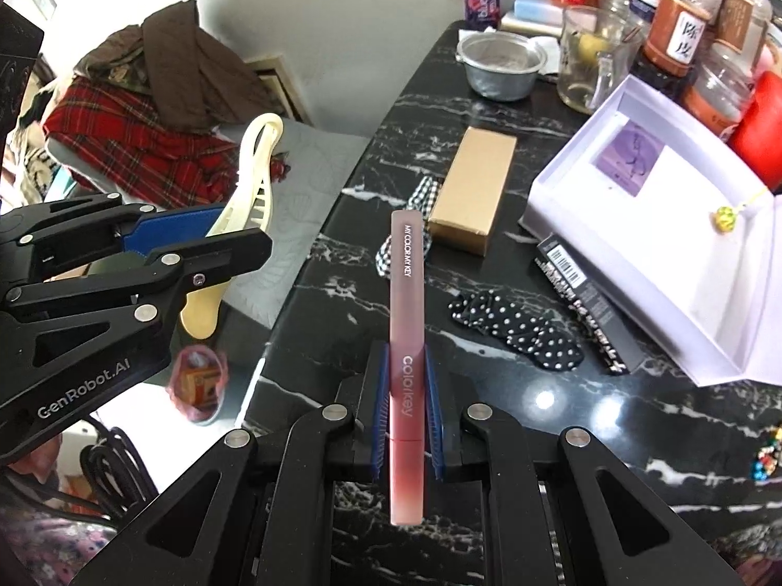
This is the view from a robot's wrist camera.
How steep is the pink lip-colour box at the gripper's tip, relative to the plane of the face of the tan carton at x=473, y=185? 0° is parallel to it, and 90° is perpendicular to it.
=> 9 deg
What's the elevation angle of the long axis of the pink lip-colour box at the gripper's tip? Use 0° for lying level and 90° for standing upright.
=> 8 deg
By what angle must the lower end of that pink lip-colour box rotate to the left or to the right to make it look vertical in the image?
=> 0 deg
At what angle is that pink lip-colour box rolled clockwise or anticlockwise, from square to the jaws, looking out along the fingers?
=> 0 deg
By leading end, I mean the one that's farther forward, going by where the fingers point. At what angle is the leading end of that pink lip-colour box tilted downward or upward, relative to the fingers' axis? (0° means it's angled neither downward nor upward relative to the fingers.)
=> 61 deg up
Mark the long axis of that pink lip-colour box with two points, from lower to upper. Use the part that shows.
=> x=406, y=525 and x=408, y=209
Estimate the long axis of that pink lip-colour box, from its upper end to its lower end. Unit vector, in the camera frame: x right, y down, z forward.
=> (-0.02, 0.99, -0.16)
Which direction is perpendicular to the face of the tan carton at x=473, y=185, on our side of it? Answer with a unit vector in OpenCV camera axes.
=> (-0.22, -0.31, -0.93)
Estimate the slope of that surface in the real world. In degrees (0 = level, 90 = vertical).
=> 1 deg
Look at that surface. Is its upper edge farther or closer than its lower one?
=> farther
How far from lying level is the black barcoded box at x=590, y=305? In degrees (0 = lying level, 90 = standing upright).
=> 1 deg
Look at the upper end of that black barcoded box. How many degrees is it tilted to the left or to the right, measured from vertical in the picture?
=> 37 deg left
